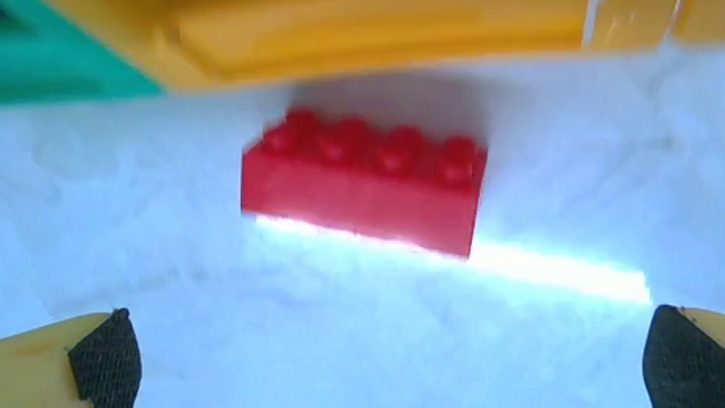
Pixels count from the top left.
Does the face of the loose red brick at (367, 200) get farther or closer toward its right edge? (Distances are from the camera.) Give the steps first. Normal (right, down, forward): (-0.24, 0.40, -0.88)
Result: Closer
